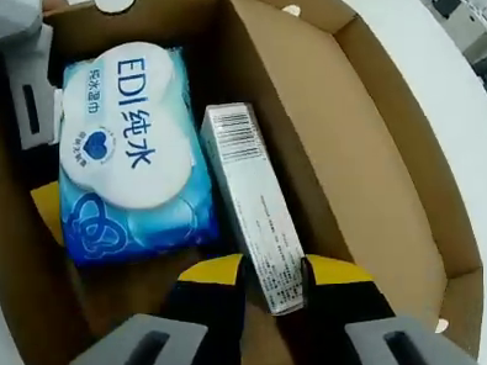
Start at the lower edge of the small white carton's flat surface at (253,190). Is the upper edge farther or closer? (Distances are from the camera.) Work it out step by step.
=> Normal (right, down, forward): (0.18, -0.24, -0.95)
Result: farther
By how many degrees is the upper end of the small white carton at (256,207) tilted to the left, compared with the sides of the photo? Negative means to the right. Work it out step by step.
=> Ends: upper (219,103); lower (297,309)
Result: 21
